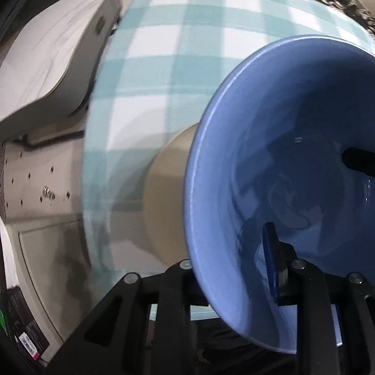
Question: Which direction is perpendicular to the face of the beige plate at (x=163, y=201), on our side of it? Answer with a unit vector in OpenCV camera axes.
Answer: (0.14, 0.07, -0.99)

